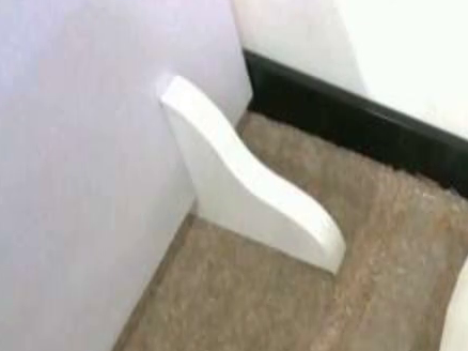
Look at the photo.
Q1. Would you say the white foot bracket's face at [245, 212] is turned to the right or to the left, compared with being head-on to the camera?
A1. Left

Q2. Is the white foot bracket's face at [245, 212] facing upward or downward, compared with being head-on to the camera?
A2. Down

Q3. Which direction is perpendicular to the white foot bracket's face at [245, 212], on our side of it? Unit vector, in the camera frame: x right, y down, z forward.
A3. (-0.51, 0.64, -0.58)

